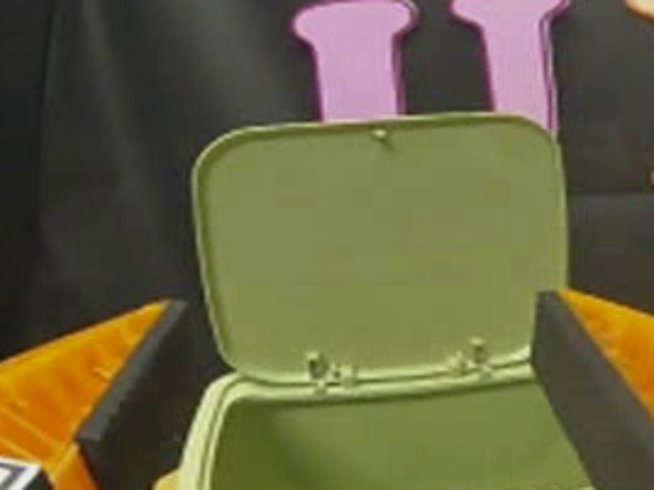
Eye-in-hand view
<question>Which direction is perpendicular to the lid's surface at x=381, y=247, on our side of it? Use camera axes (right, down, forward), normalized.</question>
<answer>[0.07, 0.27, -0.96]</answer>
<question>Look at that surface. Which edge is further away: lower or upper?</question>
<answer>lower</answer>
